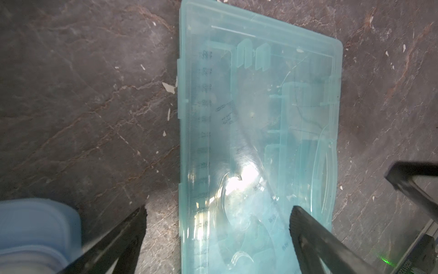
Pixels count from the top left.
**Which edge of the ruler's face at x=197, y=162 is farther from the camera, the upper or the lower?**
The lower edge

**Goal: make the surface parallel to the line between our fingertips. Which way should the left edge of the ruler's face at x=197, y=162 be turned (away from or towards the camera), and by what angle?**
Turn it away from the camera by 21 degrees

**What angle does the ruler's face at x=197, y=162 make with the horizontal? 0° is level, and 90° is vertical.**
0 degrees

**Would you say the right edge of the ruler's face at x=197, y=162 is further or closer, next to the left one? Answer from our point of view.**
Further

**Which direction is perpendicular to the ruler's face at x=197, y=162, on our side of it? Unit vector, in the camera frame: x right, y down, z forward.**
x=0.37, y=0.11, z=-0.92

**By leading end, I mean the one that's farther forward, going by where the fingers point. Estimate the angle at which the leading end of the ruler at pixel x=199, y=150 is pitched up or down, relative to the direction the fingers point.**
Up by 68 degrees

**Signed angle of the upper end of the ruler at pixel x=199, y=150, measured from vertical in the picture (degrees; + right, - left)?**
1

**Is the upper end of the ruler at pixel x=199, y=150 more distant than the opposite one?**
No

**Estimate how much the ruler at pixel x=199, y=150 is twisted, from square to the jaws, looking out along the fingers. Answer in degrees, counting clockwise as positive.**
2

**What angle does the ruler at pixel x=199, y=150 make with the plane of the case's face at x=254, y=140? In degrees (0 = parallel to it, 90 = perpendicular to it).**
0 degrees

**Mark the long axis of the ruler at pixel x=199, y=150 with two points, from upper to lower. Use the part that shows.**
x=201, y=46 and x=196, y=273

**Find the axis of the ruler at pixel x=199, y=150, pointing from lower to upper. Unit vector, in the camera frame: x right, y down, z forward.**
x=0.03, y=-0.99, z=-0.11

